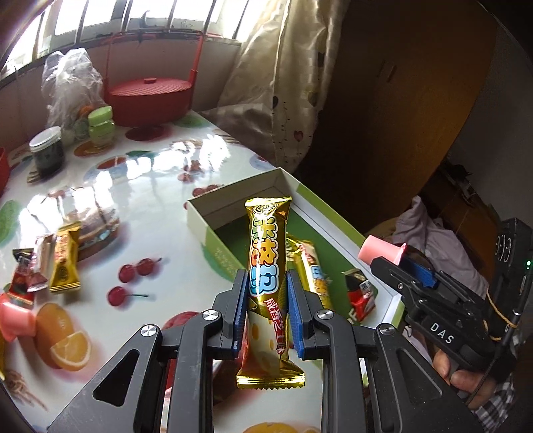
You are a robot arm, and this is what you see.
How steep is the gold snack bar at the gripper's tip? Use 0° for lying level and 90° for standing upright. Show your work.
Ends: lower column 265, row 389; upper column 268, row 197
Axis, upper to lower (right, down, forward): [-0.01, 0.82, -0.58]
Up: [0.28, -0.67, -0.69]
Result: 9 deg
